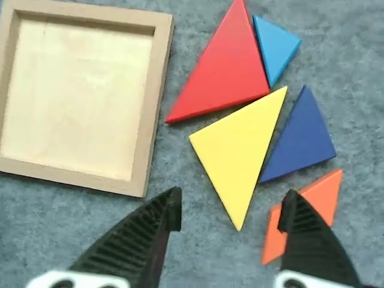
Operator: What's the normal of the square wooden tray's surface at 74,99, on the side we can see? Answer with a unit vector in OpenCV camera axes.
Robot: [-0.15, 0.00, -0.99]
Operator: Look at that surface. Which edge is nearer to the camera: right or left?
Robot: The right edge
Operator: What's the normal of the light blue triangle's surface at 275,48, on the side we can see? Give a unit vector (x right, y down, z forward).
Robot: [-0.14, -0.02, -0.99]
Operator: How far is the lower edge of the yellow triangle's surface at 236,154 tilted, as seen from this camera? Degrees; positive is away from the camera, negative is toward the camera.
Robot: 3
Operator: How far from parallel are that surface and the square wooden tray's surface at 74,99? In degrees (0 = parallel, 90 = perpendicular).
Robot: 2 deg
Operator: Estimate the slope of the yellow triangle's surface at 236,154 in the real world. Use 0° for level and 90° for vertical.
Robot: 3 deg
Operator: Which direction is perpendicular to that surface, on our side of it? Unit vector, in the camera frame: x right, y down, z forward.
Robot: [-0.18, 0.01, -0.98]
